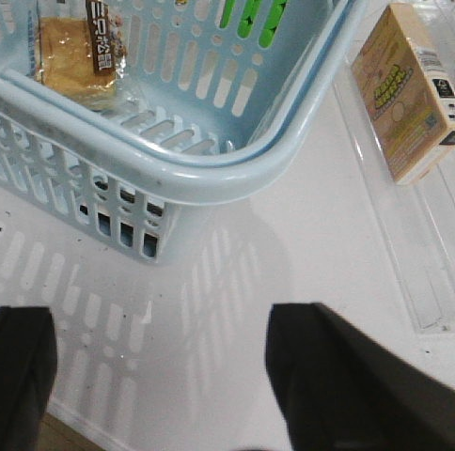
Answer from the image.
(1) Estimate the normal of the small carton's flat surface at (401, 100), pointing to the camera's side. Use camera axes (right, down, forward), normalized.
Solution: (-0.96, 0.01, -0.29)
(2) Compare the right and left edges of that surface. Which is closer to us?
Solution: The right edge
